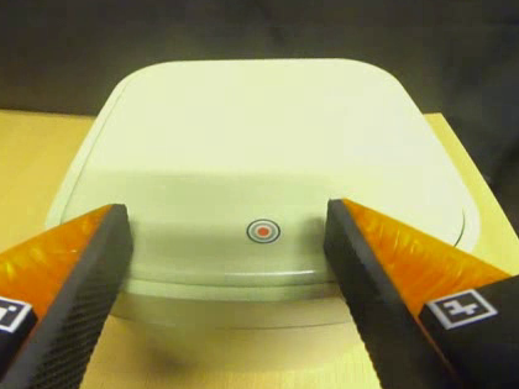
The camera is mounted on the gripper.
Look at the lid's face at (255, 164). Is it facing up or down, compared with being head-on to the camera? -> up
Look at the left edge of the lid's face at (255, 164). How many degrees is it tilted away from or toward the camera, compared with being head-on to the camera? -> 0°
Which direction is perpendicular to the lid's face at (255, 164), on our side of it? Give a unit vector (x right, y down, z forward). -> [0.01, -0.62, -0.79]
